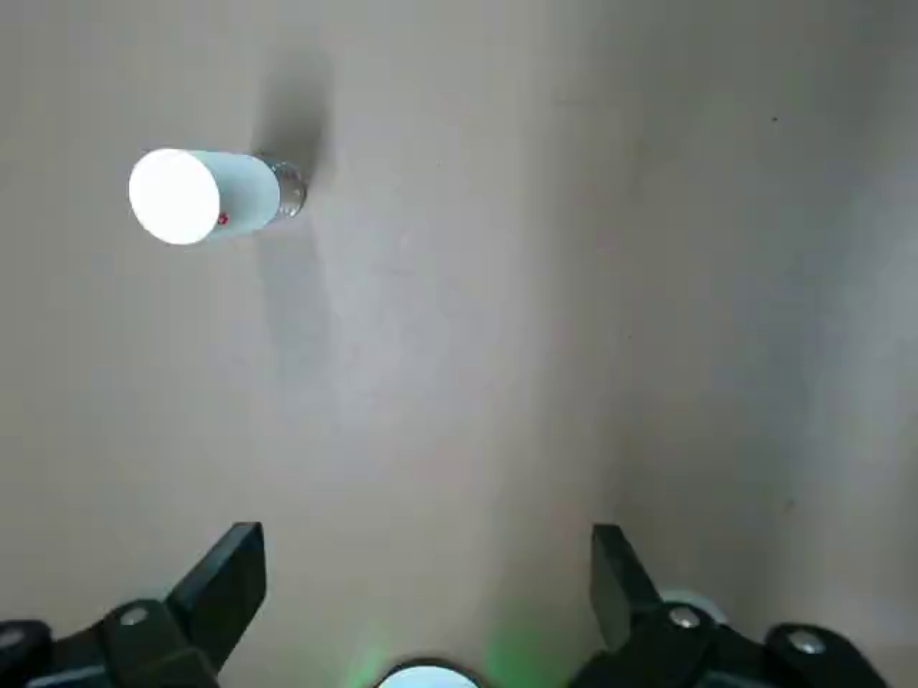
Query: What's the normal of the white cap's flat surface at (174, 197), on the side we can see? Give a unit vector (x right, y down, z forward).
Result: (-0.04, 0.28, -0.96)
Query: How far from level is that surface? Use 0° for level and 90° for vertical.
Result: 1 deg
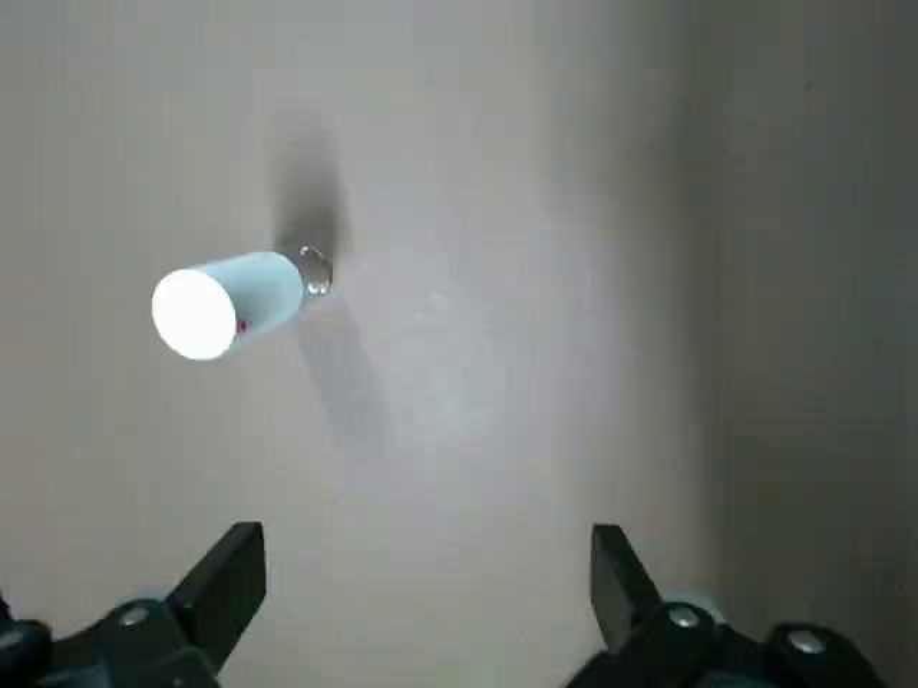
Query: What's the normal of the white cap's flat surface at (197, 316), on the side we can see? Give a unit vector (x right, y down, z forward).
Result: (-0.14, 0.25, -0.96)
